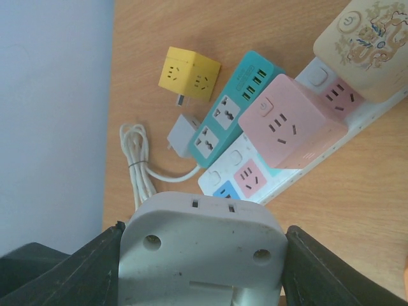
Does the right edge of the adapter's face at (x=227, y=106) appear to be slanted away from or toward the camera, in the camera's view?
Toward

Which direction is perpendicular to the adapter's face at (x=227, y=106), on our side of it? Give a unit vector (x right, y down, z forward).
x=-0.68, y=-0.04, z=-0.73

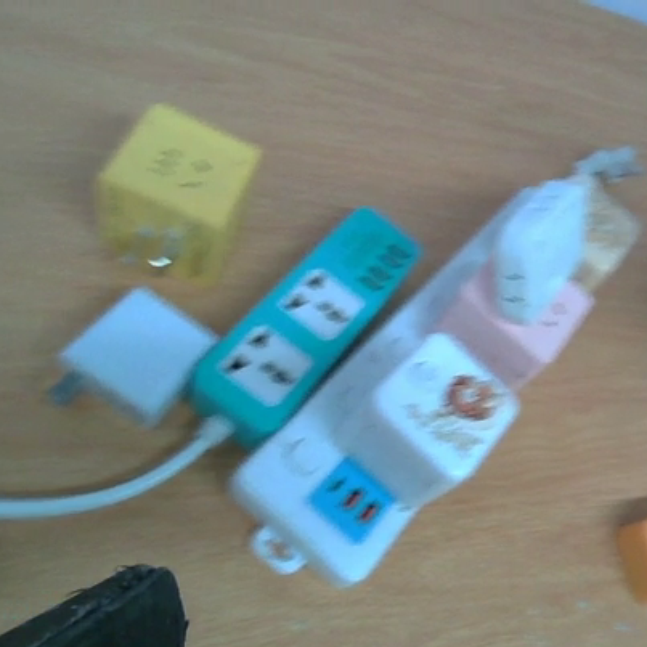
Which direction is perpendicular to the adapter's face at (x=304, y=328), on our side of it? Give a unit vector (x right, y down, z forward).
x=0.24, y=-0.47, z=-0.85

